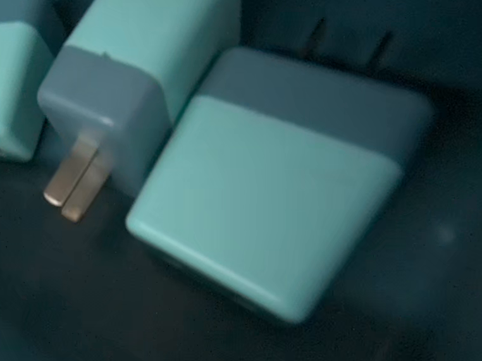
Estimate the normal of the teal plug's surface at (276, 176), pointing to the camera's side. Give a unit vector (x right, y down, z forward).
[0.01, -0.38, -0.92]
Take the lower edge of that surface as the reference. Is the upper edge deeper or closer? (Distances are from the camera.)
Deeper
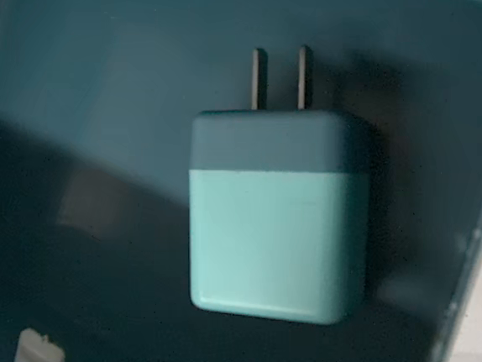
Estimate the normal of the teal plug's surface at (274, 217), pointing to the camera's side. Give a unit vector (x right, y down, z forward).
[-0.39, 0.02, -0.92]
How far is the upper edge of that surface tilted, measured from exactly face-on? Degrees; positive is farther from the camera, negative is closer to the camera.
-5
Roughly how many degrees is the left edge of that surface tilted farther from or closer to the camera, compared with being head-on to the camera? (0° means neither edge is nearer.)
20° farther
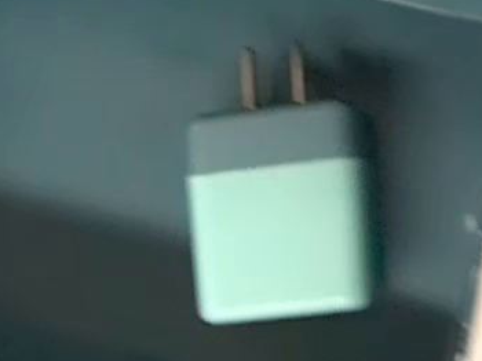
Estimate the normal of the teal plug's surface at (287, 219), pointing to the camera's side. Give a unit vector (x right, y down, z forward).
[-0.22, -0.11, -0.97]
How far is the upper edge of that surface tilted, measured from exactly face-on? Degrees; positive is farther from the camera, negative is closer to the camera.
4
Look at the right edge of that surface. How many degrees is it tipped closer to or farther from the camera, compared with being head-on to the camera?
10° closer
